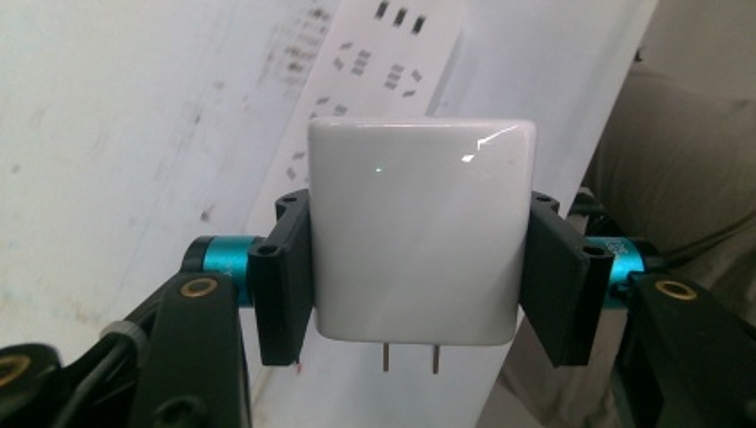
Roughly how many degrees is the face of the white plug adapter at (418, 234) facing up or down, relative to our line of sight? 15° down
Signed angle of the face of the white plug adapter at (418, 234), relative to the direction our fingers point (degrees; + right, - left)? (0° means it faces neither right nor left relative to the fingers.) -4
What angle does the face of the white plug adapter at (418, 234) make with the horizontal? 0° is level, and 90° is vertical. 14°
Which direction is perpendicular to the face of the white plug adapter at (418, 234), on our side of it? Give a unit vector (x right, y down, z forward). x=-0.07, y=0.21, z=-0.98
